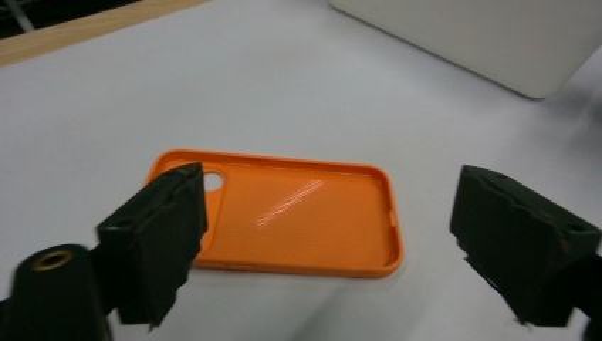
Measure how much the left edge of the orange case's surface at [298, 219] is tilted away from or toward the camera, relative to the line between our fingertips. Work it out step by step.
Normal (right, down, forward): [0.07, -0.62, -0.78]
Line between the fingertips: [1.00, 0.00, 0.00]
Result: Toward the camera by 4°

